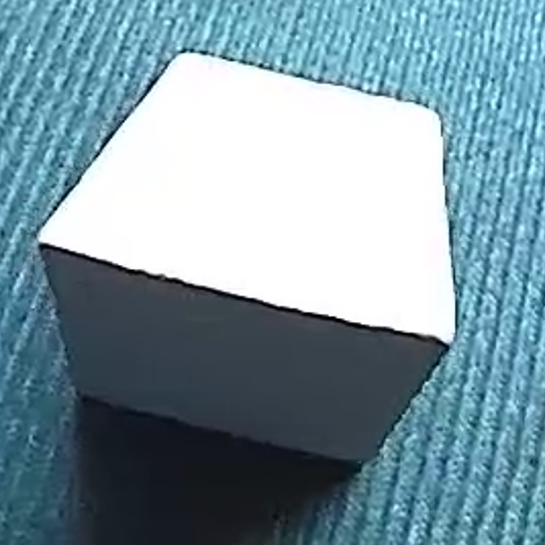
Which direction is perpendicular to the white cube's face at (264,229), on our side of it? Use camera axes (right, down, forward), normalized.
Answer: x=0.10, y=-0.65, z=-0.76
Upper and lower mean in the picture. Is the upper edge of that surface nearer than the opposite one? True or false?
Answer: False
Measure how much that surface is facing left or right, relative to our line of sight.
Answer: Right by 7 degrees
